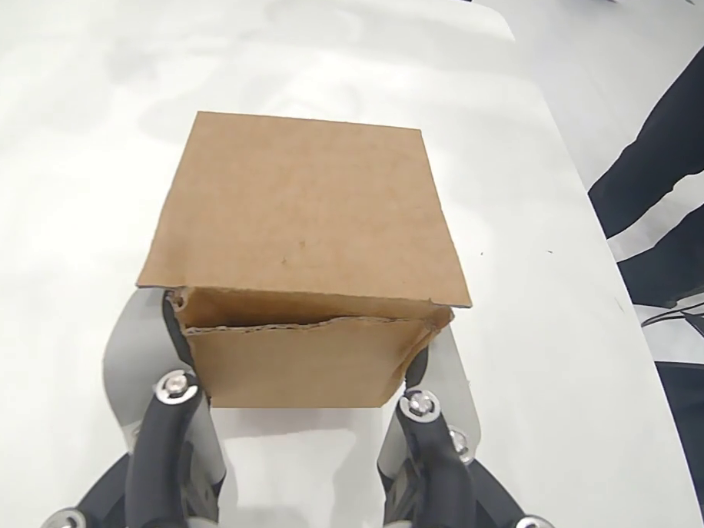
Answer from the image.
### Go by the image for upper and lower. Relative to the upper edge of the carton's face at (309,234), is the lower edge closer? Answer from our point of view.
Yes.

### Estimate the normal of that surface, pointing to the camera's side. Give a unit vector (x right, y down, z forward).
(0.16, -0.65, -0.74)

